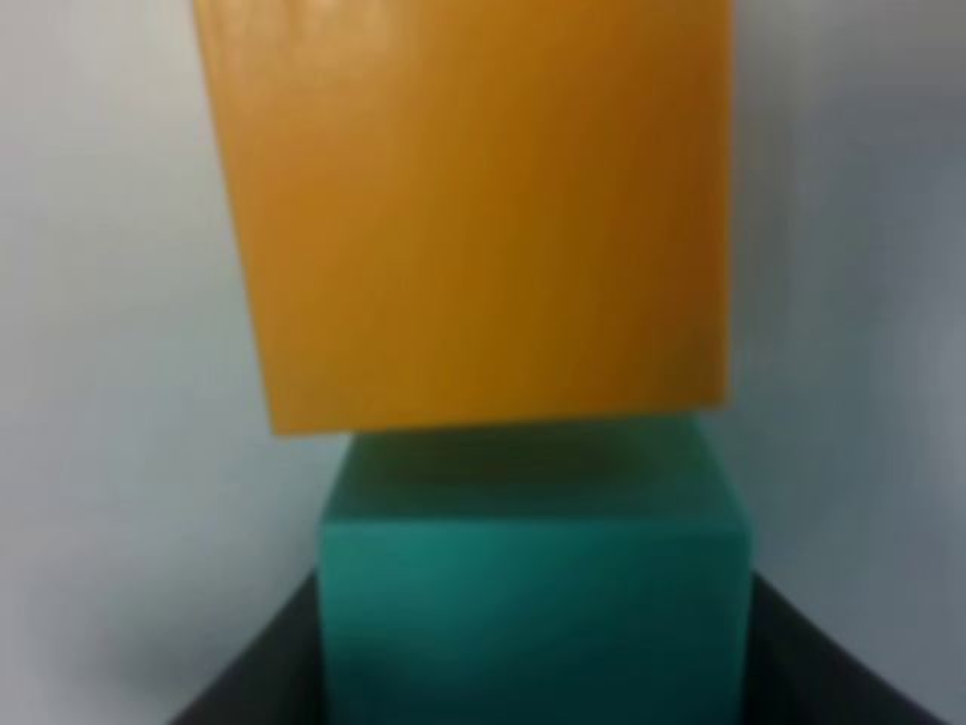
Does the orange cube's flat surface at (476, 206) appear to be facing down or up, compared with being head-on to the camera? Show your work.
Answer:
Normal (right, down, forward): [0.03, 0.31, -0.95]
Result: Down
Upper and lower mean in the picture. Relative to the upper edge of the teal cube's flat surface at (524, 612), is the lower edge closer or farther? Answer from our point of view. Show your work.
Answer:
Normal (right, down, forward): [-0.02, 0.28, -0.96]
Result: Farther
